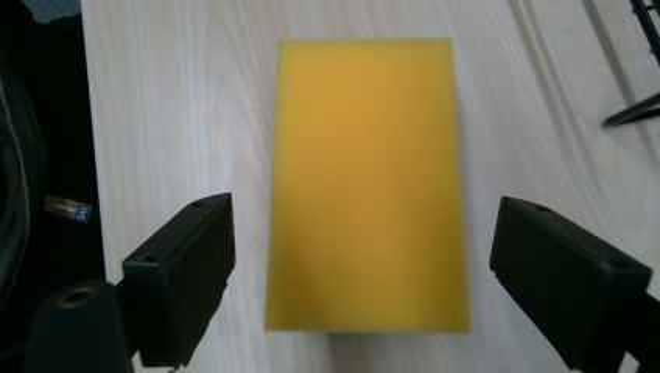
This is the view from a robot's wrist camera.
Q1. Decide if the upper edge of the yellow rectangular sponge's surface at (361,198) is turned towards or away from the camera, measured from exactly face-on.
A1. Away from the camera.

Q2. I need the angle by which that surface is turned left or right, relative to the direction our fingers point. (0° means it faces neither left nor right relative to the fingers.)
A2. Left by 3 degrees.

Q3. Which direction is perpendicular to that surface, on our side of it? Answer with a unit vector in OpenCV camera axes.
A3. (-0.04, -0.18, -0.98)

